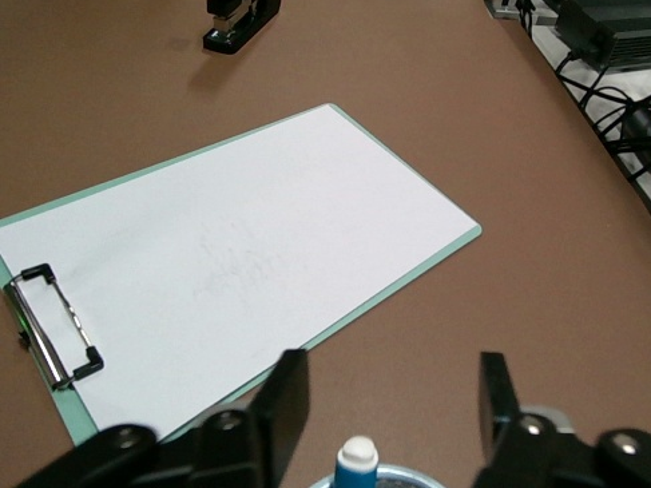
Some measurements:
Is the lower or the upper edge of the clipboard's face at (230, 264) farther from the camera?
the upper edge
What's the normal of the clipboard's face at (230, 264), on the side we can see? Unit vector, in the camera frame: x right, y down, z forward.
x=0.02, y=-0.65, z=-0.76
